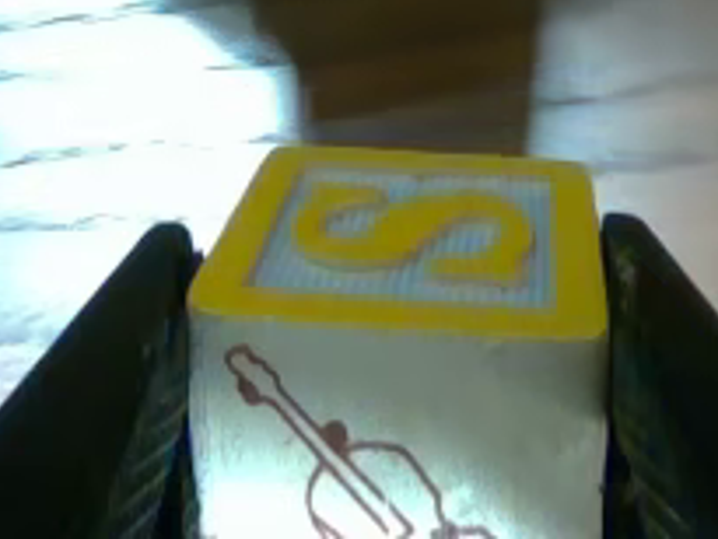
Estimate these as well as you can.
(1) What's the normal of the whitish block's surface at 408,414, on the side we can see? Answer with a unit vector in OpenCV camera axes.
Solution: [-0.09, 0.50, -0.86]
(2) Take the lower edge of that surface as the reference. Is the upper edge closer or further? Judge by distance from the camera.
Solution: Closer.
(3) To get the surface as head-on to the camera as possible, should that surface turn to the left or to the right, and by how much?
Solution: Turn it 4° right.
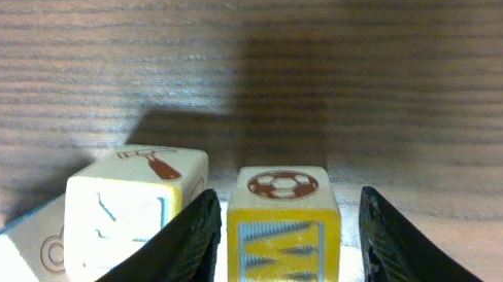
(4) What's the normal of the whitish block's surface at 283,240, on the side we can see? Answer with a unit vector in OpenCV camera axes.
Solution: [-0.08, 0.18, -0.98]
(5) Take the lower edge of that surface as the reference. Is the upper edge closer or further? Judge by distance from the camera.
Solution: Closer.
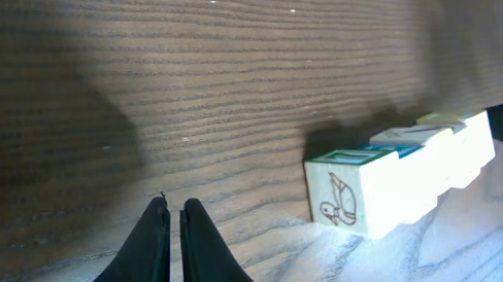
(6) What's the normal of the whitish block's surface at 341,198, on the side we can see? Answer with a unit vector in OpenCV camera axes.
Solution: [-0.64, 0.23, -0.73]
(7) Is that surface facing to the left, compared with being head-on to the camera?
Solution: Yes.
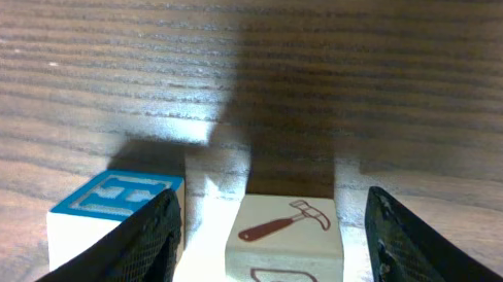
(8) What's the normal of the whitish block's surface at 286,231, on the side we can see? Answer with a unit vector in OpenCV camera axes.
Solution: [0.02, -0.95, -0.32]
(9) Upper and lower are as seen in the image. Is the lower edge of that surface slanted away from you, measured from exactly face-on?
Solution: No.
